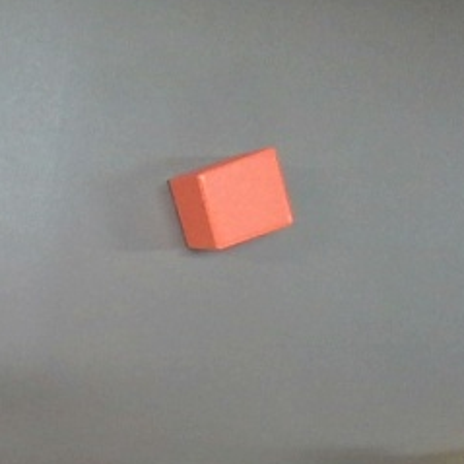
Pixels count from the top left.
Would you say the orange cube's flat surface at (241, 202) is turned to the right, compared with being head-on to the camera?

yes

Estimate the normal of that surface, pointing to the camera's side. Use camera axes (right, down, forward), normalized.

(0.42, 0.05, -0.90)

